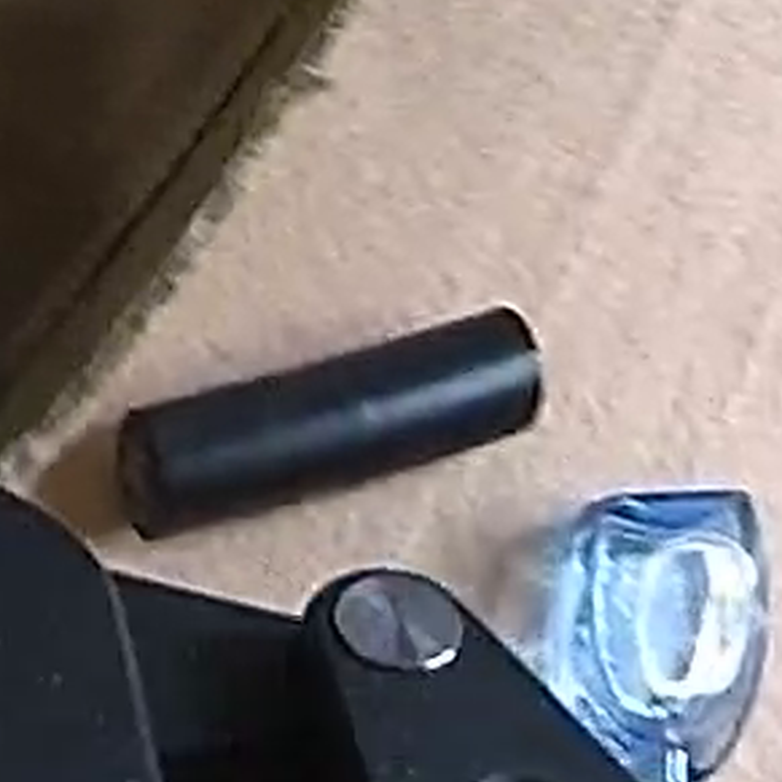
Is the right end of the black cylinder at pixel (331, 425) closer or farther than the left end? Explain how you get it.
Ends: right (540, 359); left (119, 481)
Axis, left to right (right, down, forward): [0.88, -0.22, 0.42]
Result: Farther.
